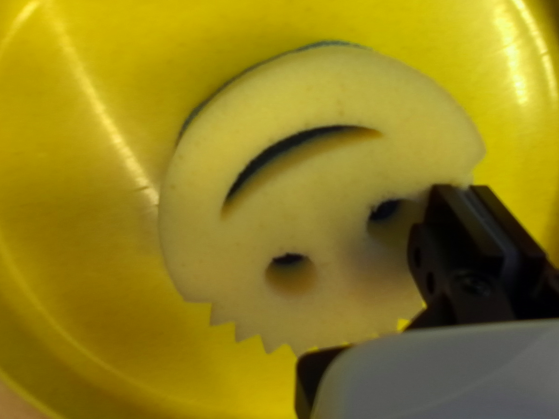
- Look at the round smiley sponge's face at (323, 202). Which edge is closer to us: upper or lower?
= Upper
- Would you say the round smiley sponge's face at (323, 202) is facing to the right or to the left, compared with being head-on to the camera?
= Right
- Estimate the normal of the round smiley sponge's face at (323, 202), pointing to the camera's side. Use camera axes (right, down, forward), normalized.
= [0.11, 0.44, -0.89]
